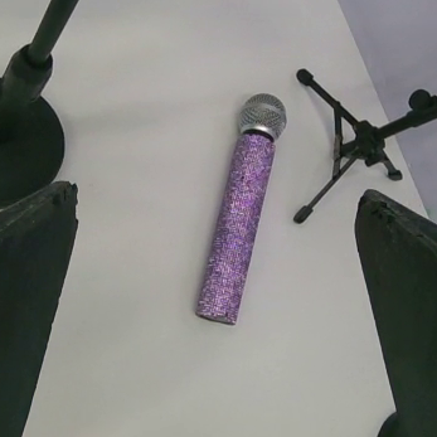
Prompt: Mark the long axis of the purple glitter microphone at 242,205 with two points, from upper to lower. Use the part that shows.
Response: 270,95 and 212,320

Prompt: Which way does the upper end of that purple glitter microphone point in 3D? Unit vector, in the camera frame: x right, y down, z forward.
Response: x=0.26, y=-0.92, z=0.30

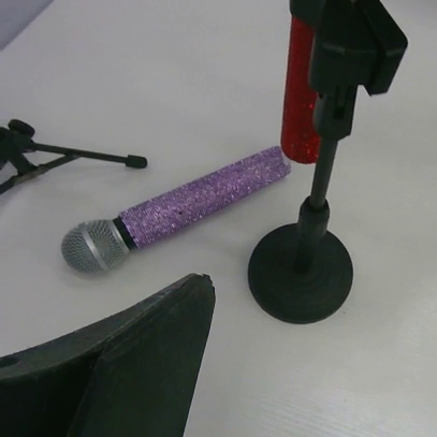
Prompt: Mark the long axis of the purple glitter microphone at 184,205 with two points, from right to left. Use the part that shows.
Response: 285,156 and 66,262

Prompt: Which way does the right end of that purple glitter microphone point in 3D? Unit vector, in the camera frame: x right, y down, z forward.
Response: x=0.86, y=-0.46, z=0.22

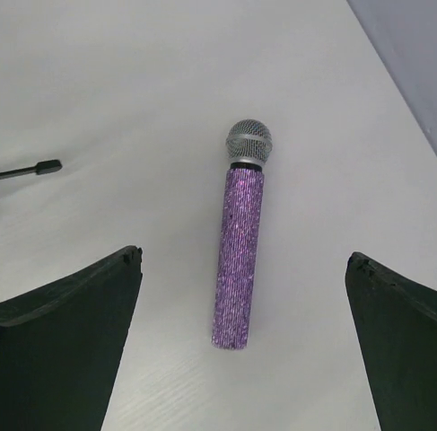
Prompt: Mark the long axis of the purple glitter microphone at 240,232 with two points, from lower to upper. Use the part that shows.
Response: 228,349 and 251,119

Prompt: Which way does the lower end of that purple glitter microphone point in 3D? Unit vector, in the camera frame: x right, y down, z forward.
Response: x=-0.11, y=0.99, z=-0.09

